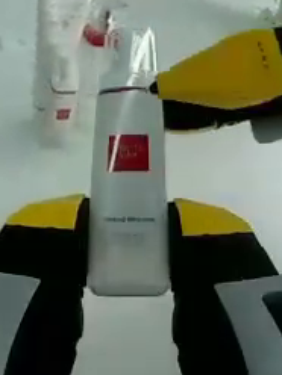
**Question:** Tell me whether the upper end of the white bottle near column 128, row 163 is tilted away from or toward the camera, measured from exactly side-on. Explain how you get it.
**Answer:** Ends: upper column 128, row 29; lower column 128, row 296
Axis, lower to upper (right, down, forward): (-0.02, -0.94, 0.33)
Result: Away

